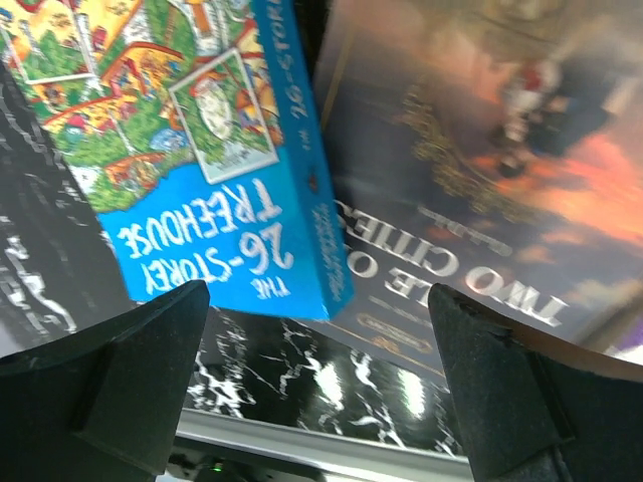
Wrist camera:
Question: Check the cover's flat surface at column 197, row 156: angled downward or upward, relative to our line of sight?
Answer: Down

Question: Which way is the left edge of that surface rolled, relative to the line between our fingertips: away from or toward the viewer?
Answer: Away

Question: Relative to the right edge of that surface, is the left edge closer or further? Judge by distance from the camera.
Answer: Further

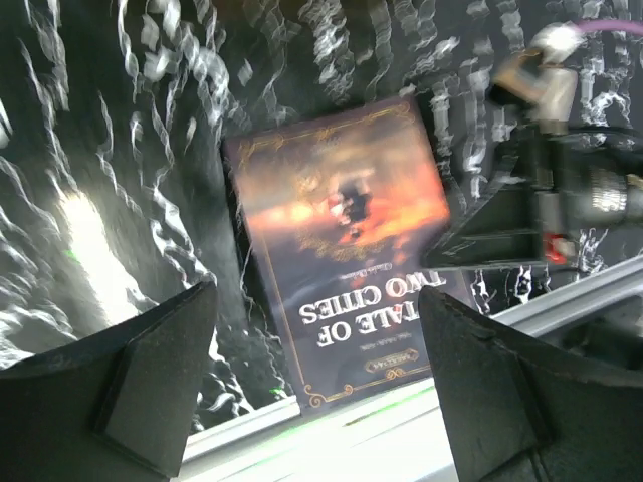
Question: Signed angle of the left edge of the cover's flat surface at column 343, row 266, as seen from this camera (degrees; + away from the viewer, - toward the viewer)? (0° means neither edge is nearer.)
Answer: -5

